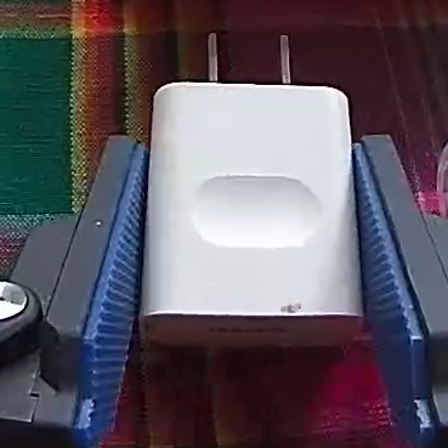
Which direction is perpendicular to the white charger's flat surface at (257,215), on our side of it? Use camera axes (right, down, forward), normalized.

(0.04, -0.33, -0.94)

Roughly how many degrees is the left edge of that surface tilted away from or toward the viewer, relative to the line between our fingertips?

toward the viewer by 3 degrees

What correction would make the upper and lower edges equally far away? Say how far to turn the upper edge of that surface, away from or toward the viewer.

turn it toward the viewer by 20 degrees

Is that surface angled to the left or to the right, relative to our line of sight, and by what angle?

to the right by 5 degrees

